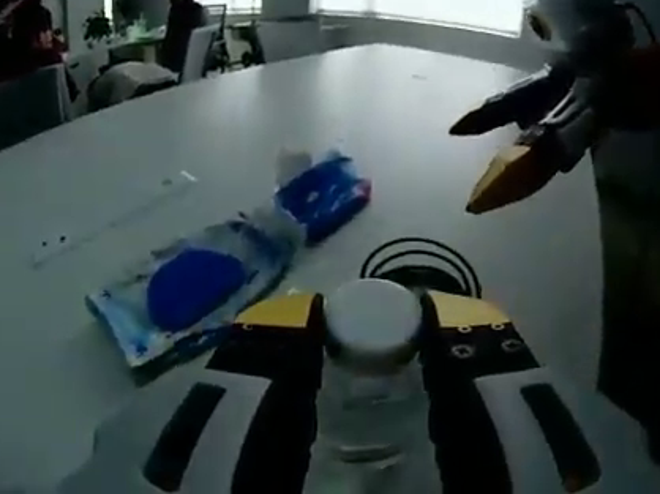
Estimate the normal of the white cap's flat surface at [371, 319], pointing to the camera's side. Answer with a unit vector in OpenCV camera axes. (-0.10, -0.73, -0.67)
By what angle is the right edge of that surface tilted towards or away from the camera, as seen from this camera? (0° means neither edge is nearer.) 3 deg towards
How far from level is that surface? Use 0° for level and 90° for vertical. 2 deg
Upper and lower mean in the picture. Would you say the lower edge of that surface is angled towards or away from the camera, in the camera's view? towards
